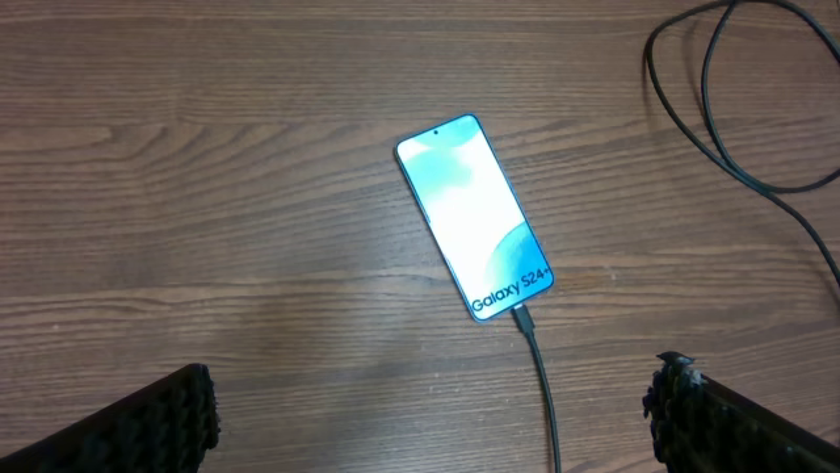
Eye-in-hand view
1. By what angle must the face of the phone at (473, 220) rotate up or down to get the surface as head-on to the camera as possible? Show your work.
Normal (right, down, forward): (0.12, -0.11, -0.99)
Result: Turn it down by 9°
